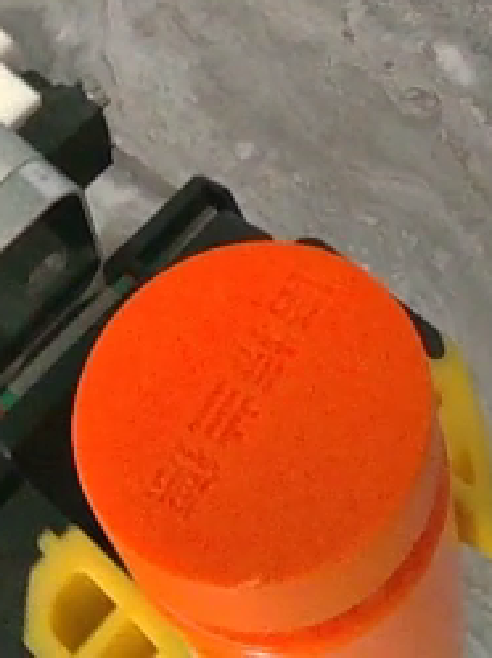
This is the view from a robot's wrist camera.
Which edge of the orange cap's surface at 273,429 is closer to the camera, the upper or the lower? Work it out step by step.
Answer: Normal (right, down, forward): [-0.16, -0.42, -0.89]
Result: The lower edge.
